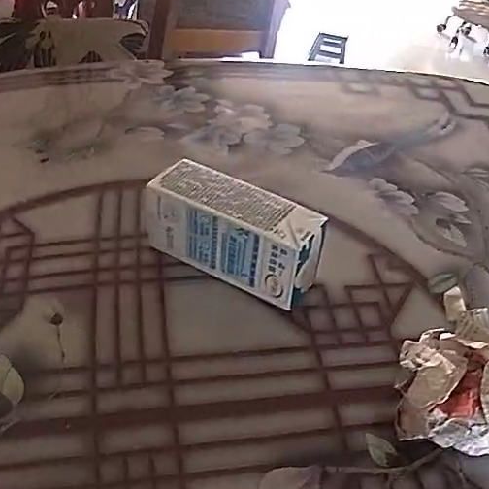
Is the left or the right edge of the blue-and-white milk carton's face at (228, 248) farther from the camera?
The left edge.
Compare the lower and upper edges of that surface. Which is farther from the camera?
The lower edge.
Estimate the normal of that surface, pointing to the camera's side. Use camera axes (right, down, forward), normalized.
(-0.52, 0.52, -0.68)
